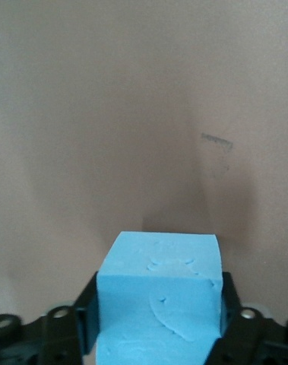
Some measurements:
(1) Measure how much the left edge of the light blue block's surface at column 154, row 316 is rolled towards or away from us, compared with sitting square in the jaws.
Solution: 1° away
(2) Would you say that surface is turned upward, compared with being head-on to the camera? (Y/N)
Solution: N
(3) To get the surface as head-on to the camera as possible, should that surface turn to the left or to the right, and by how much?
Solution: turn it 6° right
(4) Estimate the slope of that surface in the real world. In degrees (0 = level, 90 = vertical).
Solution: 11°
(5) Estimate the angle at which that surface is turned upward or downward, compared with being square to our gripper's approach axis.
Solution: 2° down
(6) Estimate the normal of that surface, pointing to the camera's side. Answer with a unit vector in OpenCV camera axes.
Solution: (-0.13, 0.11, -0.99)
